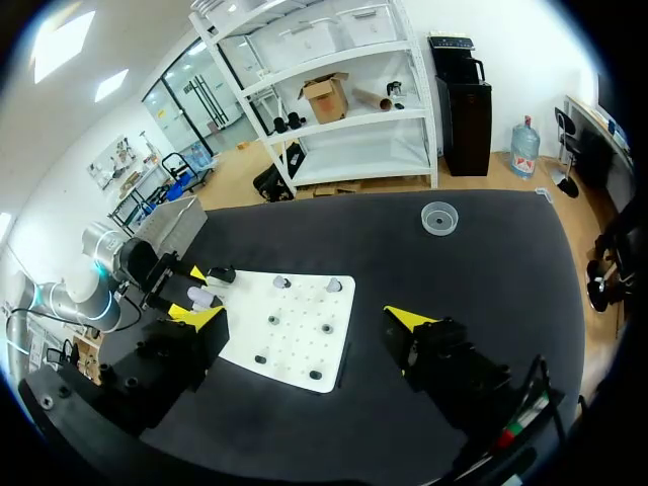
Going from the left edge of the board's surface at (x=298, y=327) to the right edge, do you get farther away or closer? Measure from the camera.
closer
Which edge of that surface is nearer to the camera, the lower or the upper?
lower
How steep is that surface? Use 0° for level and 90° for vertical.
0°
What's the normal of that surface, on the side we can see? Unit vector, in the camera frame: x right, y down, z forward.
[-0.31, -0.61, -0.73]
